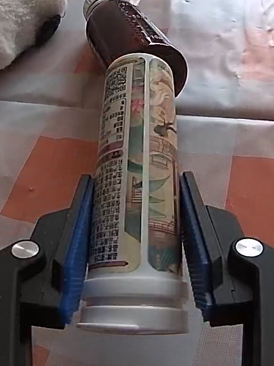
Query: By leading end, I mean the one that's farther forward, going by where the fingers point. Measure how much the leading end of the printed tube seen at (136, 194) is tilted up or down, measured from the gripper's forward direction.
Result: 34° up
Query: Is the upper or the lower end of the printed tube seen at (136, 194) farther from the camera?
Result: upper
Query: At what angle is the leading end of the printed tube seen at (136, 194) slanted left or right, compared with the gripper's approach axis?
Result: 1° right
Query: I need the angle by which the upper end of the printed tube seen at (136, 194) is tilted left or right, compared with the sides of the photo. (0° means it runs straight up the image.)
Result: 1° right
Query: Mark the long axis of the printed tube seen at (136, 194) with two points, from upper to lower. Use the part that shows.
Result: (139, 52) and (134, 335)
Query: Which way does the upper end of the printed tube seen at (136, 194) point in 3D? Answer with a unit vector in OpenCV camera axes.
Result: (0.02, -0.89, 0.45)
